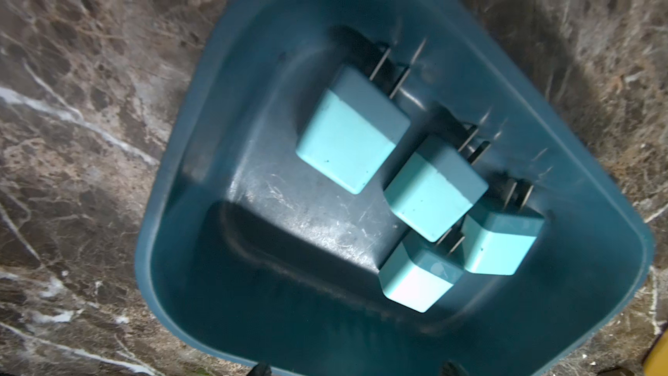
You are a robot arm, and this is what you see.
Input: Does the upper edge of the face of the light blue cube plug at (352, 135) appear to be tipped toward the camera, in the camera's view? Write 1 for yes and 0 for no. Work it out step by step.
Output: Normal (right, down, forward): [0.05, 0.37, -0.93]
Result: 1
